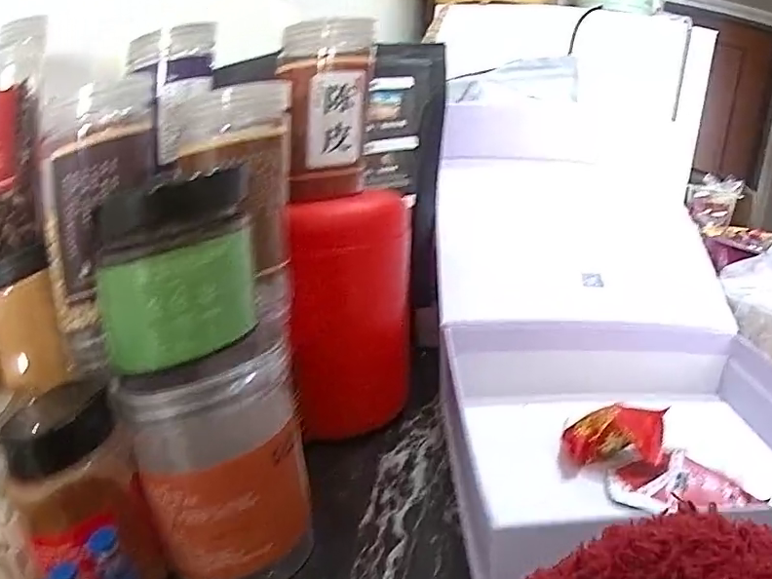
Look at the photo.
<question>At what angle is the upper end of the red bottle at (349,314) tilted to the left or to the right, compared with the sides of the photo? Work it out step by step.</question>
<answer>Ends: upper (351,192); lower (355,437)
Result: To the left by 1 deg.</answer>
